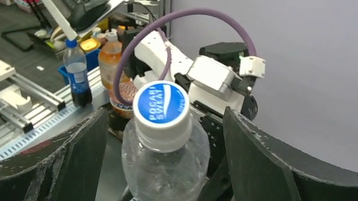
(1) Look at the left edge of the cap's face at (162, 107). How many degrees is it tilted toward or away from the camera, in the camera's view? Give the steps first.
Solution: Normal (right, down, forward): x=0.00, y=-0.43, z=-0.90
Result: 3 deg away from the camera
